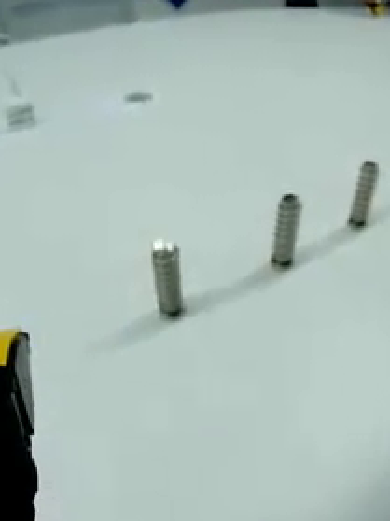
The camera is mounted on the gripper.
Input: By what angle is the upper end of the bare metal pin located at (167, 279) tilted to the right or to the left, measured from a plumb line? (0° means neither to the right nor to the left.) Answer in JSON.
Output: {"direction": "right", "degrees": 1}
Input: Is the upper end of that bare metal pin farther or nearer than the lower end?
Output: nearer
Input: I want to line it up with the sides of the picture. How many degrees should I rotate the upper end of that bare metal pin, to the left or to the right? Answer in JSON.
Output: {"turn": "right", "degrees": 6}
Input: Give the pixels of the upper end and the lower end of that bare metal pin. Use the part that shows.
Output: (164, 241) and (172, 316)
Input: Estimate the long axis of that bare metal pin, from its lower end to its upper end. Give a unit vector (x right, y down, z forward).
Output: x=-0.02, y=-0.73, z=-0.68
